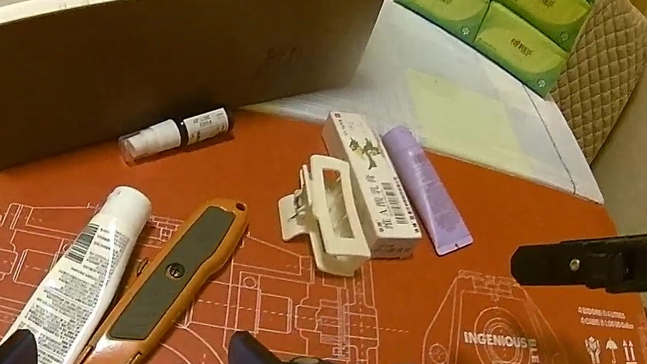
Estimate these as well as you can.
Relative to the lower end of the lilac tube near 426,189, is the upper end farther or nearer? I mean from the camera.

farther

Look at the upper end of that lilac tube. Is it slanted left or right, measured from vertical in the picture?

left

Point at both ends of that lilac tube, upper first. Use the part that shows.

391,129 and 456,252

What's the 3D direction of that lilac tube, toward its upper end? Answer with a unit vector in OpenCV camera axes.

[-0.44, -0.84, 0.32]

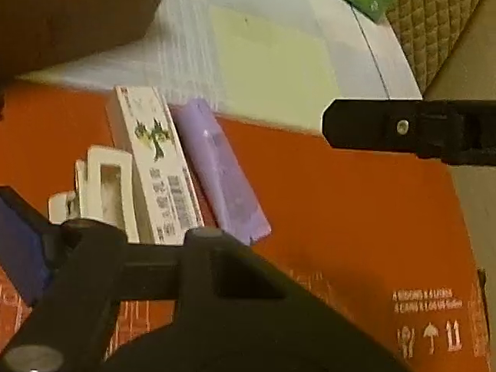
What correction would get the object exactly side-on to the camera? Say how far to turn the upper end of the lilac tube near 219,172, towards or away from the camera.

turn it 4° towards the camera

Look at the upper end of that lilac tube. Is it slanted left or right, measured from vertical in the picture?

left

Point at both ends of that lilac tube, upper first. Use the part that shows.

182,102 and 253,243

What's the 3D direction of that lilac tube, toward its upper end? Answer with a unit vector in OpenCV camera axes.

[-0.49, -0.87, 0.03]

